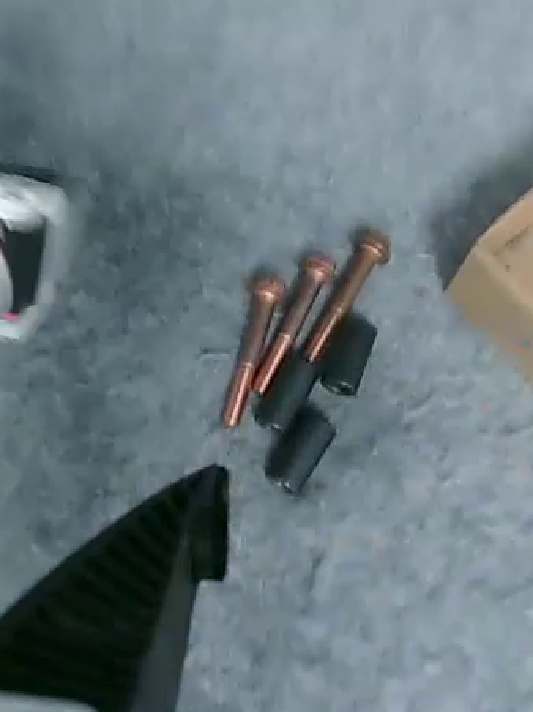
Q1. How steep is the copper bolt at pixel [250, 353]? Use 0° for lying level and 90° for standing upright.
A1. 4 degrees.

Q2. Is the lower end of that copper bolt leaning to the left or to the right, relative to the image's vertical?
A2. To the left.

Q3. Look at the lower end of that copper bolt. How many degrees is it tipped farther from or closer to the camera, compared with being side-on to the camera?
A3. Closer to the camera by 15 degrees.

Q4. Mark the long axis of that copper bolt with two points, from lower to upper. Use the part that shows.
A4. [228, 429] and [271, 277]

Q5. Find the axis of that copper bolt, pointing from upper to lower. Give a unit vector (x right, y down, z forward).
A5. [-0.25, 0.93, -0.25]

